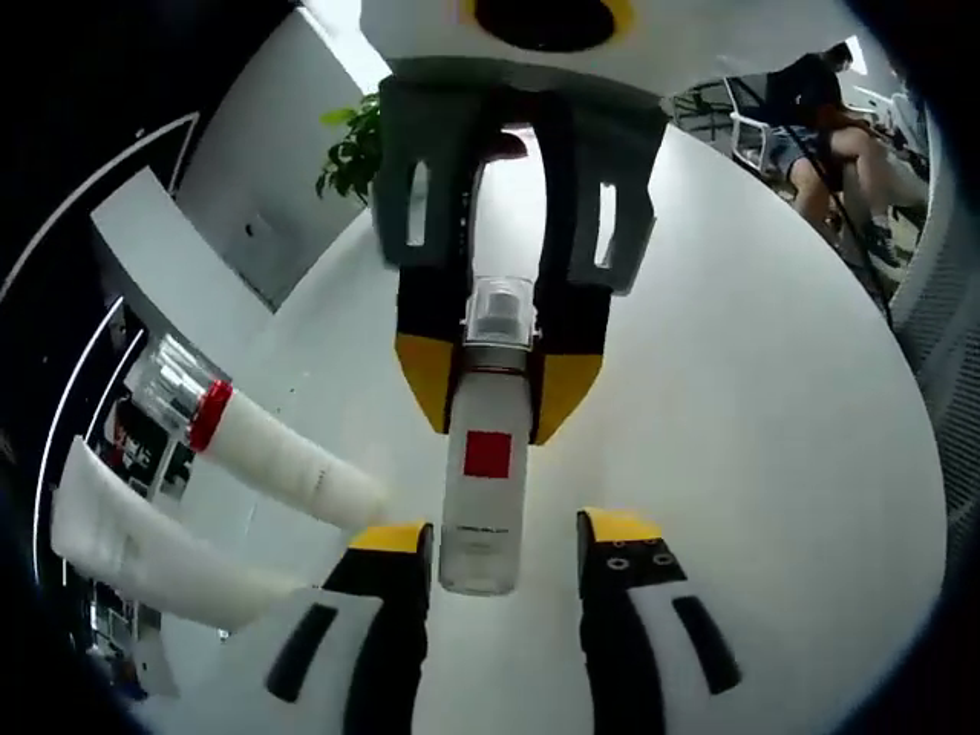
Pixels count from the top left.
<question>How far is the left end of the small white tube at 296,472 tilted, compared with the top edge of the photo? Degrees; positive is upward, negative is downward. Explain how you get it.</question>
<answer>Ends: left 217,419; right 381,517
Result: 31</answer>
